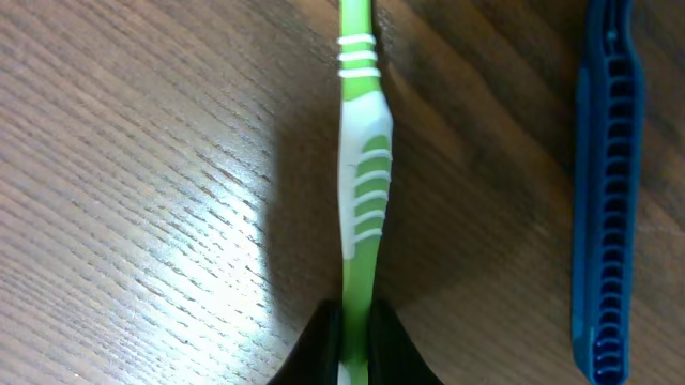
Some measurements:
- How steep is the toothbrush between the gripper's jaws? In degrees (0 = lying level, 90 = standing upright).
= 6°
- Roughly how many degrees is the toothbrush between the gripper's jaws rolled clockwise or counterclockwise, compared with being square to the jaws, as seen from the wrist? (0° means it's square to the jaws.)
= 0°
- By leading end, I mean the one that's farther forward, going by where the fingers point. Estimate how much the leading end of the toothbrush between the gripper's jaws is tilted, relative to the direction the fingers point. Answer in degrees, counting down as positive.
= -73
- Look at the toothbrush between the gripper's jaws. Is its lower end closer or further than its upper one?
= Further
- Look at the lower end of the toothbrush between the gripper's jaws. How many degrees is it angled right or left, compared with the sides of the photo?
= Left by 1°
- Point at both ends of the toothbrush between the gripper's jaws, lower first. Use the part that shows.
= x=357, y=384 and x=364, y=0
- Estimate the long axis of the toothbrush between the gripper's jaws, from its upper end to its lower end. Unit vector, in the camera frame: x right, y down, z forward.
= x=-0.01, y=0.99, z=0.16
